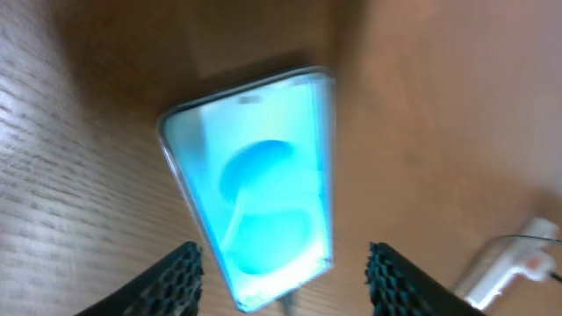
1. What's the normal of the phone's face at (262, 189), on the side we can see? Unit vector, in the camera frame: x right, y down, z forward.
x=0.45, y=0.47, z=-0.76
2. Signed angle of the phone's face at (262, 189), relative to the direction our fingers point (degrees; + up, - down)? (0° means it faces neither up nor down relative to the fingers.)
-5
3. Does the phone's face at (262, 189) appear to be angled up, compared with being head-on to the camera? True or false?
false
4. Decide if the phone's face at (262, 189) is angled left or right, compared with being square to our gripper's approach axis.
right
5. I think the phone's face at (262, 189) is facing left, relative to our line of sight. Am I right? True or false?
false
